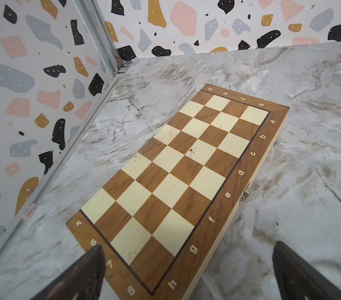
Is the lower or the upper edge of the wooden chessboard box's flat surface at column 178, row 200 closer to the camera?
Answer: The lower edge
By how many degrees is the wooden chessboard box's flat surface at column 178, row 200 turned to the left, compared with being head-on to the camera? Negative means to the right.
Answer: 11
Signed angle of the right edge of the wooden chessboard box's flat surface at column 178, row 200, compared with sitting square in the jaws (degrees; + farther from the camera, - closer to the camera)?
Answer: -6
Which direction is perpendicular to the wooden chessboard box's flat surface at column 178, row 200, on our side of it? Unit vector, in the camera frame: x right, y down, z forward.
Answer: [-0.20, -0.63, -0.75]
